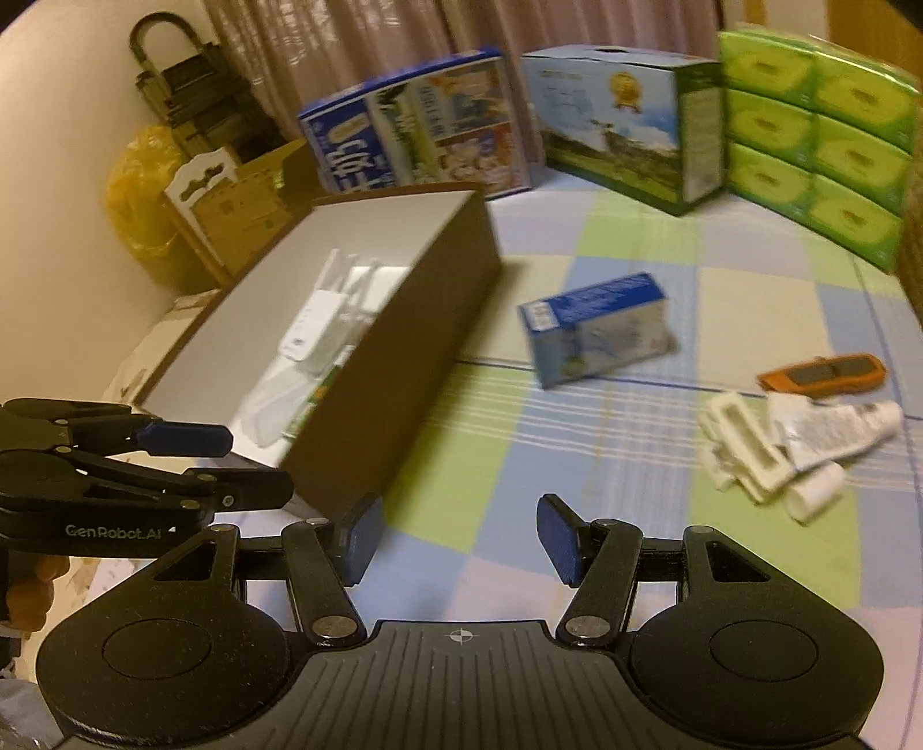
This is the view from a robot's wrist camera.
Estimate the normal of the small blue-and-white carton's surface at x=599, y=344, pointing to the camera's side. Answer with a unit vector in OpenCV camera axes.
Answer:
(0.14, 0.70, -0.70)
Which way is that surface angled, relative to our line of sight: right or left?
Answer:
Right
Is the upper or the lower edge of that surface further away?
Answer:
Lower
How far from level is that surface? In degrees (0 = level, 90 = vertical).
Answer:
88 degrees
